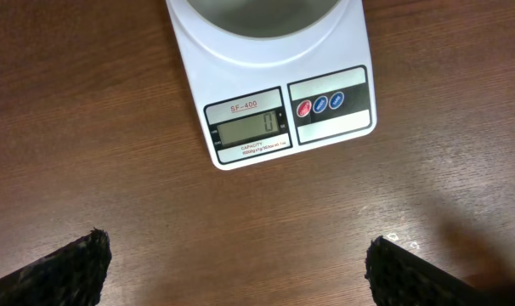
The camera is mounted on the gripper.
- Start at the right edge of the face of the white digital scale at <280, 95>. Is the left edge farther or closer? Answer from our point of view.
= closer
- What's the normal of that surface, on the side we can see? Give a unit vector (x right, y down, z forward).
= (0.09, 0.28, -0.95)
